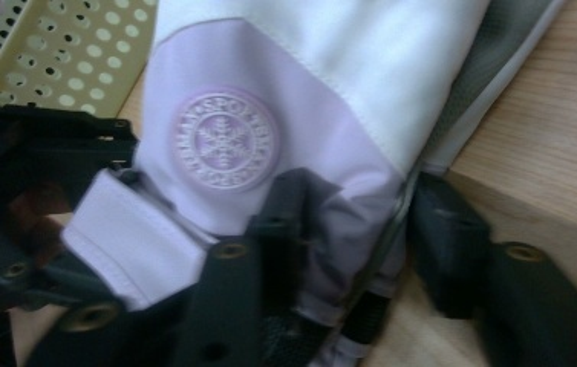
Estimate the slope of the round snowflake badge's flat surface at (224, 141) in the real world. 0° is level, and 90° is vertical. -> 43°
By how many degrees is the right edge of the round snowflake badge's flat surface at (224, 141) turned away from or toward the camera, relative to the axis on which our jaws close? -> toward by 1°
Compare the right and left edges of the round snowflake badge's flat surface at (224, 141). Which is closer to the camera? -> right
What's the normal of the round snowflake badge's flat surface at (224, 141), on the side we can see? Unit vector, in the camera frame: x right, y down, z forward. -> x=-0.12, y=0.20, z=-0.97
